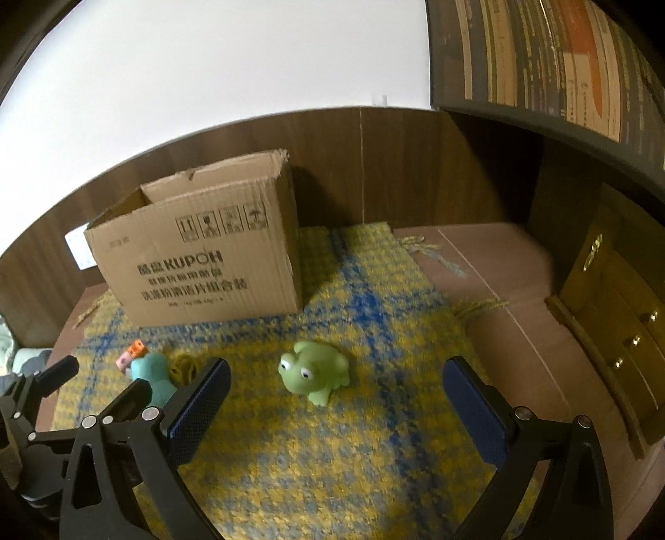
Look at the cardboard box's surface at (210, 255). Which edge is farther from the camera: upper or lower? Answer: lower
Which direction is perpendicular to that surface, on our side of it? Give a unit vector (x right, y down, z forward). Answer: x=0.10, y=0.60, z=-0.80
